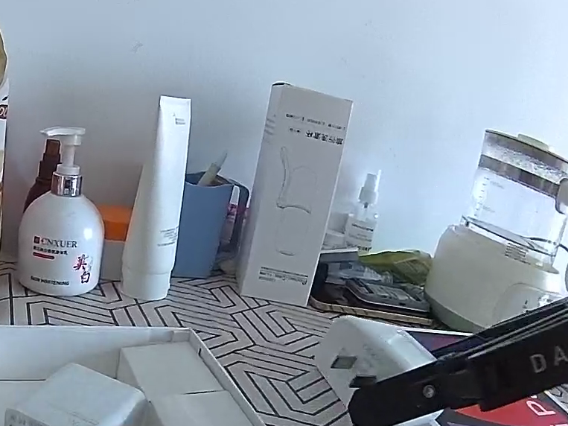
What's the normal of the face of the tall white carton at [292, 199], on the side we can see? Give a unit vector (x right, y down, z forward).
x=0.15, y=0.22, z=-0.96

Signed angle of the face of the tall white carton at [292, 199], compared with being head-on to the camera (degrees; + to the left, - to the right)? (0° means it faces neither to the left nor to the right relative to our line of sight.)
-10

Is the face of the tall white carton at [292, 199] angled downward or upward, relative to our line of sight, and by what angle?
11 degrees downward

